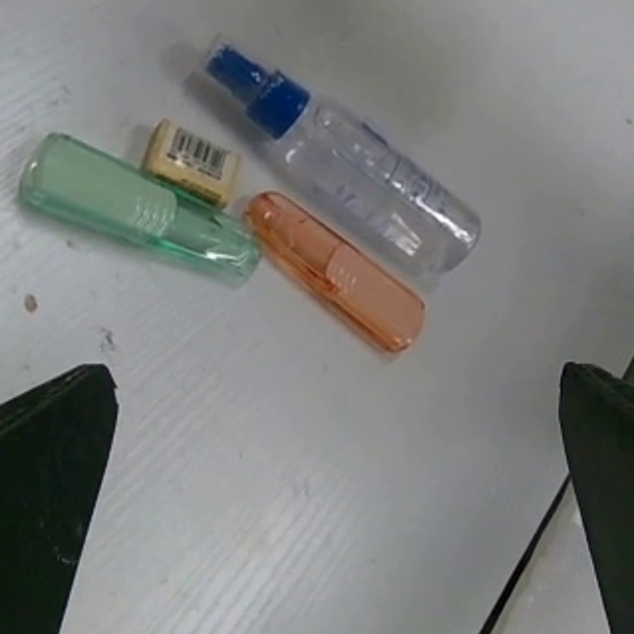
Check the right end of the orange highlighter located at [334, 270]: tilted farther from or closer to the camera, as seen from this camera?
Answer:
farther
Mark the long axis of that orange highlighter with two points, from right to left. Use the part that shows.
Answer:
[415, 338] and [251, 200]
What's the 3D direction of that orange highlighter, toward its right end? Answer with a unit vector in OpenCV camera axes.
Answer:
(0.75, 0.61, 0.24)
